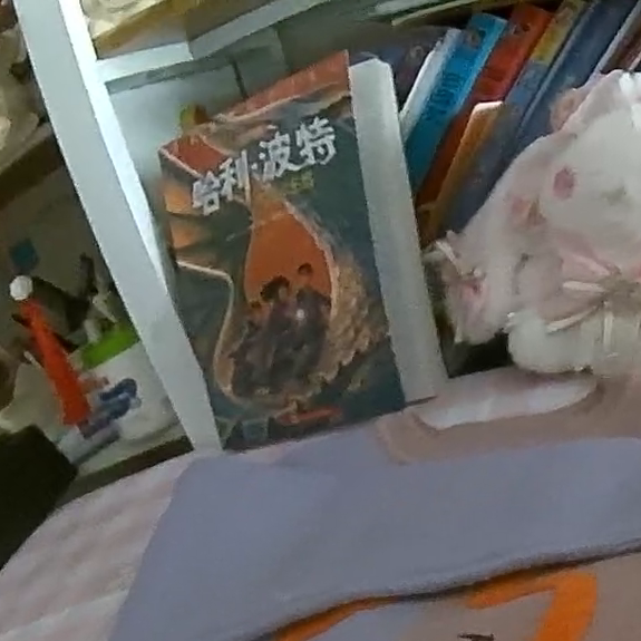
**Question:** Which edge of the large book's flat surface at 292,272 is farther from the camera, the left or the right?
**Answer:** Left

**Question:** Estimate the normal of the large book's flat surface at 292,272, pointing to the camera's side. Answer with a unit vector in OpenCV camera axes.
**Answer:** x=-0.63, y=0.16, z=-0.76

